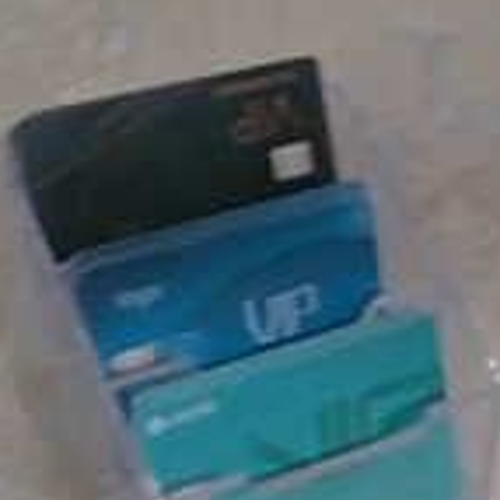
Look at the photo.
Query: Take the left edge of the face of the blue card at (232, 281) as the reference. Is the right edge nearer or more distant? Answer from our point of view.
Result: more distant
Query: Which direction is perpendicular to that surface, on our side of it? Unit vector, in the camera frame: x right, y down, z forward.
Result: (0.47, 0.05, -0.88)
